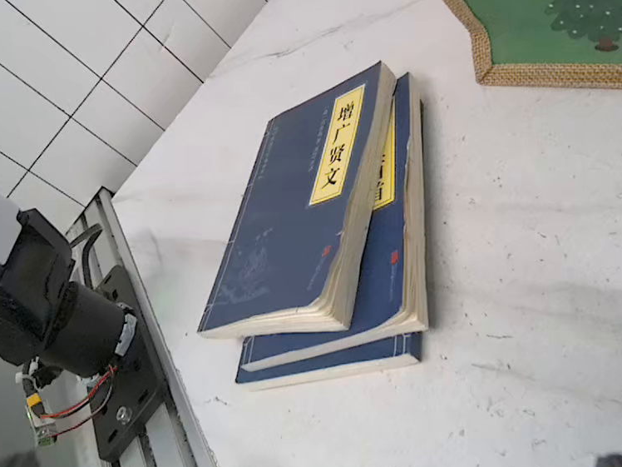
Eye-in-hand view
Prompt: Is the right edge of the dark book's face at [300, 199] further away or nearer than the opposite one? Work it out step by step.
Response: Normal (right, down, forward): (-0.68, -0.49, -0.55)
Result: nearer

